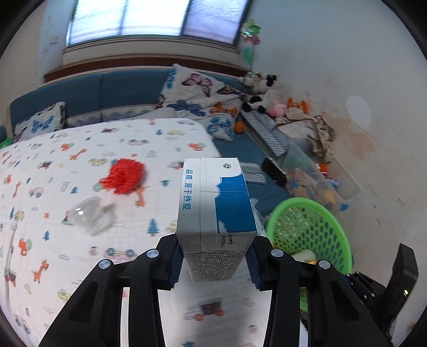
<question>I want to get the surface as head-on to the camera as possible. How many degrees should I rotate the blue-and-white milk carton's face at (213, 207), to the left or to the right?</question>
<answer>0°</answer>
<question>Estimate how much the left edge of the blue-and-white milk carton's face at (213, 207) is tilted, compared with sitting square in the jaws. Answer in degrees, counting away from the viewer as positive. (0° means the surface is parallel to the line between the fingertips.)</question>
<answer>1</answer>
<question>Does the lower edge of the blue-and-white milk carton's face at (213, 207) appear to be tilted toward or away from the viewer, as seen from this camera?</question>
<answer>toward</answer>
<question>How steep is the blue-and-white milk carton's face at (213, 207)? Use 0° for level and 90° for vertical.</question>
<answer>14°</answer>
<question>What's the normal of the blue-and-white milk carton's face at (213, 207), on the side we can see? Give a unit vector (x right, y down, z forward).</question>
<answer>(0.00, -0.72, -0.69)</answer>
